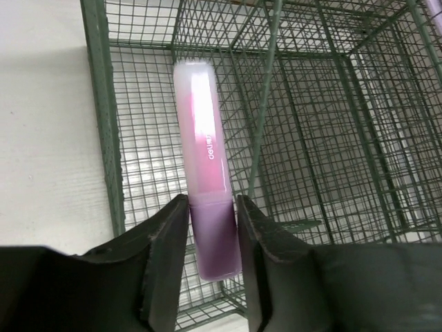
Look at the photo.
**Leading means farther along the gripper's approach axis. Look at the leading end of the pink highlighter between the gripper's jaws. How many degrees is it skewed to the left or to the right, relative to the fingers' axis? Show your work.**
Ends: upper (191, 62); lower (222, 279)
Axis, lower to upper (right, down, forward): (-0.15, -0.99, 0.09)
Fingers: (0.00, -0.77, 0.64)
Result: 10 degrees left

